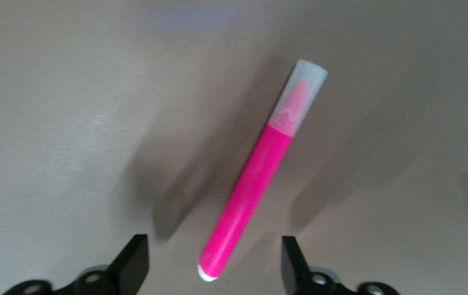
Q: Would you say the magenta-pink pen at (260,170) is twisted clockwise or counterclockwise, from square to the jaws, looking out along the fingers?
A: clockwise
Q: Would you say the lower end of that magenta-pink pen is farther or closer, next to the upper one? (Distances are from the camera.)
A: farther
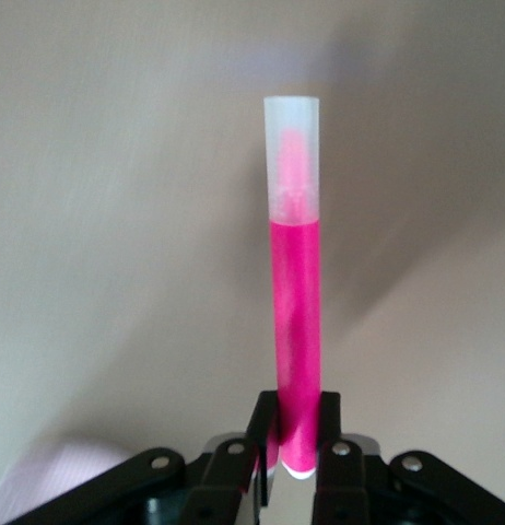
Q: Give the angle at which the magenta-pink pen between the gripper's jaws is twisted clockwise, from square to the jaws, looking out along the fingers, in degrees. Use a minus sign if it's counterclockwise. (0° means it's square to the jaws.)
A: 0
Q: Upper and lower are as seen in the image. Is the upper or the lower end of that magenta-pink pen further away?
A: the lower end
